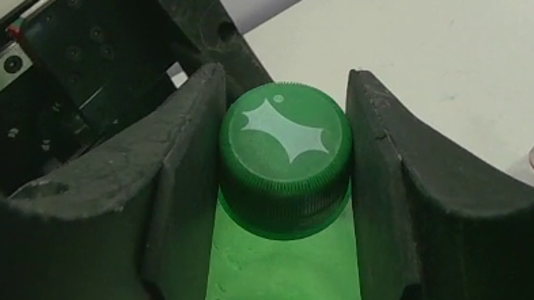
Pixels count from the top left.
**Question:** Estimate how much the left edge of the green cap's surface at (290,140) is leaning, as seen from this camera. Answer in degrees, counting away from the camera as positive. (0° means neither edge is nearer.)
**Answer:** -2

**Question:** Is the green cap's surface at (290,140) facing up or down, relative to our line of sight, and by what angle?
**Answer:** 33 degrees up

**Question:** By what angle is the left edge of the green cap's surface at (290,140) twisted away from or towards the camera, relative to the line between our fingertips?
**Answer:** 2 degrees towards

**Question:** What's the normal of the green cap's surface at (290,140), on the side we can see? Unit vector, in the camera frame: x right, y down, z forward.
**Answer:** [0.00, -0.54, -0.84]

